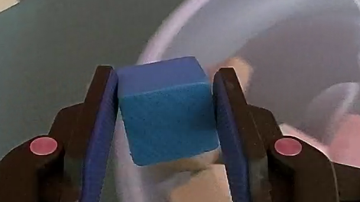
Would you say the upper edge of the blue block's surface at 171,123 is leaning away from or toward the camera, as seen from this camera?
Toward the camera
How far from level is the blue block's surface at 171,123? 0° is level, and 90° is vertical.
62 degrees
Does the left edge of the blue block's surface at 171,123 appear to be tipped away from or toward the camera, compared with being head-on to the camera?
Toward the camera
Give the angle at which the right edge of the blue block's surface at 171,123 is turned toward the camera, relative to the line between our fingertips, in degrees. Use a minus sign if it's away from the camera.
-10
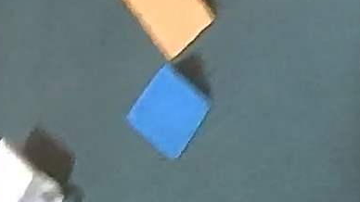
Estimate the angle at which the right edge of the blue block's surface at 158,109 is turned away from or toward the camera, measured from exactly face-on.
2 degrees away from the camera
